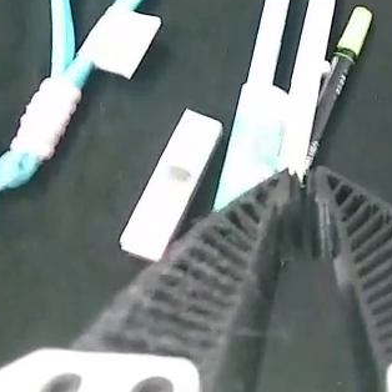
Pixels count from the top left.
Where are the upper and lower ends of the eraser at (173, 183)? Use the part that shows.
(205, 115) and (138, 256)
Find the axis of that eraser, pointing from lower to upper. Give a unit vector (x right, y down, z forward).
x=0.39, y=-0.91, z=0.15
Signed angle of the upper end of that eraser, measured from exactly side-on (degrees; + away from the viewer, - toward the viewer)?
9
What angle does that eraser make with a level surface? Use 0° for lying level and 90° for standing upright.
1°
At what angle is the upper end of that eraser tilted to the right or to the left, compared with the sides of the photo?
25° to the right
